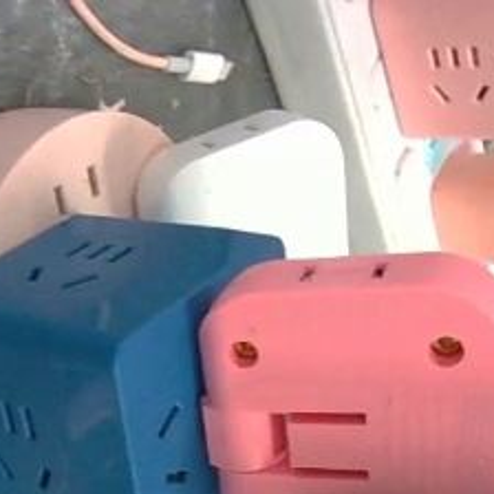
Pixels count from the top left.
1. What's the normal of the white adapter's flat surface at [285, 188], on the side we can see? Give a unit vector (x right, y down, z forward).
(0.72, 0.19, -0.66)
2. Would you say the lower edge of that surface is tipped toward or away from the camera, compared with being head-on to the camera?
Away from the camera
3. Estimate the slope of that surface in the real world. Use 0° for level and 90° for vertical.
11 deg
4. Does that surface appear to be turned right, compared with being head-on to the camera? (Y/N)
Y
